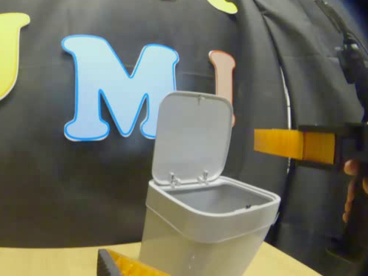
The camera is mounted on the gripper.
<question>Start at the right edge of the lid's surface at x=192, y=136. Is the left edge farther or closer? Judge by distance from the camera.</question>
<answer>Closer.</answer>
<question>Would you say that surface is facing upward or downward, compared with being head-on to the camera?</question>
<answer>Downward.</answer>
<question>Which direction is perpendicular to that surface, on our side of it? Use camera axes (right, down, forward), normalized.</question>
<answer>[0.60, 0.24, -0.76]</answer>
